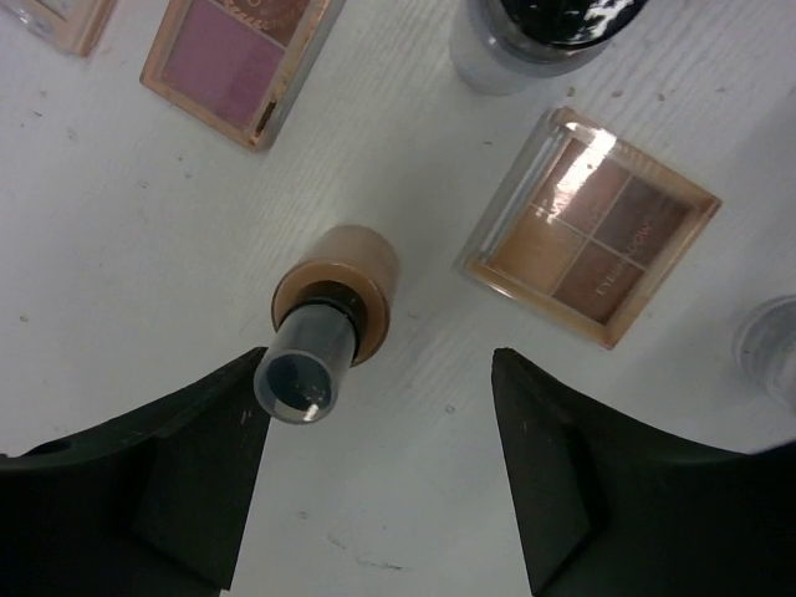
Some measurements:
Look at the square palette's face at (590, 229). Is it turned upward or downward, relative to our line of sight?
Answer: Down.
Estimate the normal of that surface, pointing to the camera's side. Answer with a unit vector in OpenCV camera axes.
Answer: x=-0.10, y=0.31, z=-0.95
